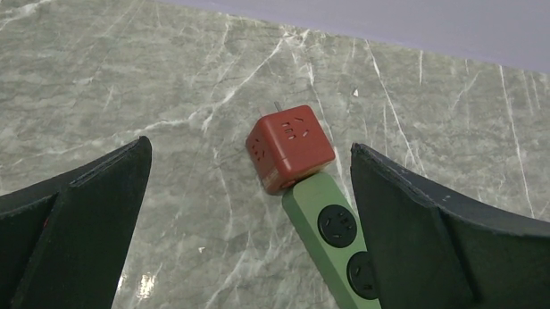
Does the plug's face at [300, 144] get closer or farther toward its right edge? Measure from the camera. farther
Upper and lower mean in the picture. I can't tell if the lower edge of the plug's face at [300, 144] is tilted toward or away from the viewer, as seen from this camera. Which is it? toward
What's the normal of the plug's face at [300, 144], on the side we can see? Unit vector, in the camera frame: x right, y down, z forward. x=0.31, y=-0.35, z=-0.88
